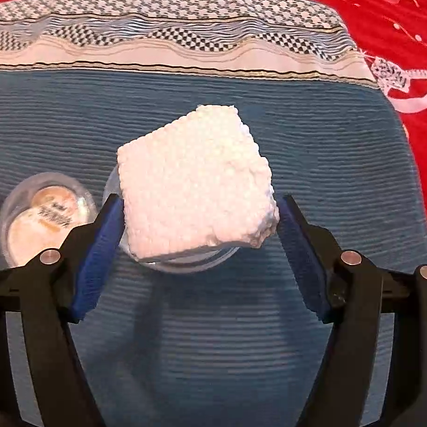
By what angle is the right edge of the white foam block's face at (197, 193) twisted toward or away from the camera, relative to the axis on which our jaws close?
11 degrees toward
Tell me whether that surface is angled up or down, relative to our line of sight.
up
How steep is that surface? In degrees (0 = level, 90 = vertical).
13 degrees
